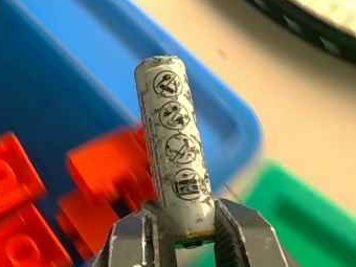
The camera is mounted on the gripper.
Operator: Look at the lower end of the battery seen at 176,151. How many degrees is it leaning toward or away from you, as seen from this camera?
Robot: toward by 24 deg
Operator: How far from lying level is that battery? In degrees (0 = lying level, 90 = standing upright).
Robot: 2 deg
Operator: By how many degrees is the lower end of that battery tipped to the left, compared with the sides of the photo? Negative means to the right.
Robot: -12
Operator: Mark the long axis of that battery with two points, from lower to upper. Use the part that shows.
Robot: 196,244 and 155,57
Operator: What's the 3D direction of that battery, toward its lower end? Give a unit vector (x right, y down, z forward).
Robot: x=0.20, y=0.88, z=-0.42
